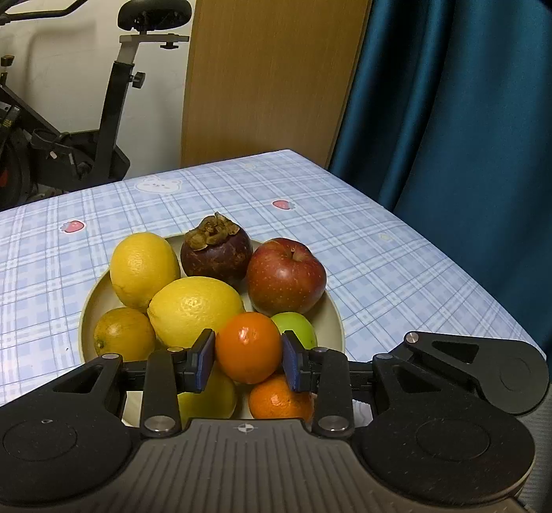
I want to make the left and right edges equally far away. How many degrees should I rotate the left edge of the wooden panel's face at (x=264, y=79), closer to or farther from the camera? Turn it 6 deg farther from the camera
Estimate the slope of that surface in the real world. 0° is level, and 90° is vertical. 89 deg
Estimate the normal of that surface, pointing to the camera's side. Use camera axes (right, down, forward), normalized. (0.12, 0.66, -0.74)
